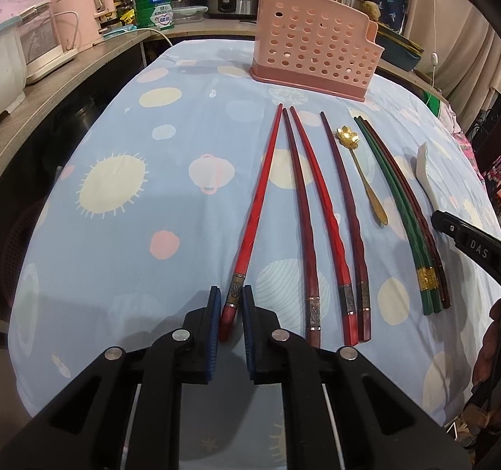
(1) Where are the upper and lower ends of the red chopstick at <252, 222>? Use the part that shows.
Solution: <280, 103> and <221, 341>
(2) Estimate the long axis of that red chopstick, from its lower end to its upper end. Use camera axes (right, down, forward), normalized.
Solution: (0.22, -0.86, 0.46)
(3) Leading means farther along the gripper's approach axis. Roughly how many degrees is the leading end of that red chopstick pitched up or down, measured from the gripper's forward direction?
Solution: 47 degrees up
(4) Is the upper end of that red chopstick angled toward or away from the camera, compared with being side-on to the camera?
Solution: away from the camera
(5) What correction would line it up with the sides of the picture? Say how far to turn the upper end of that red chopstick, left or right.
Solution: turn it 14 degrees left
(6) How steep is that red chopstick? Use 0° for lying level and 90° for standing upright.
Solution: 0 degrees
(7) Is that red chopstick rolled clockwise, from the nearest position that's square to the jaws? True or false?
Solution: true
